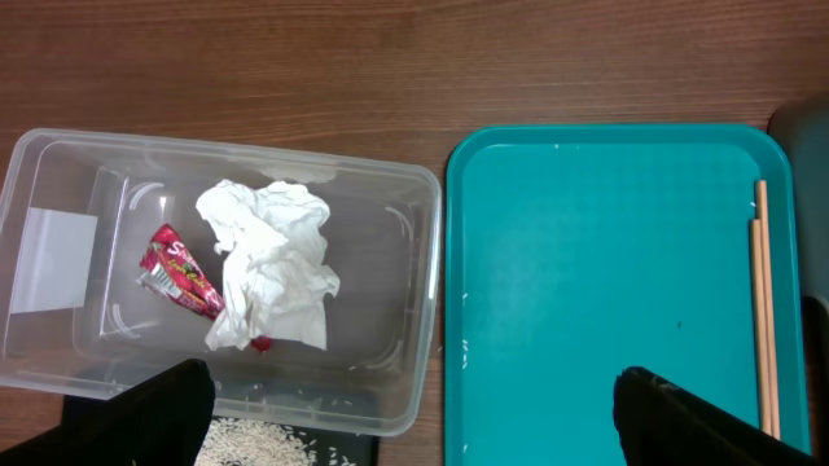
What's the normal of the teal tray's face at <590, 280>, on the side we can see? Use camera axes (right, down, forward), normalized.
(-0.04, -0.10, -0.99)

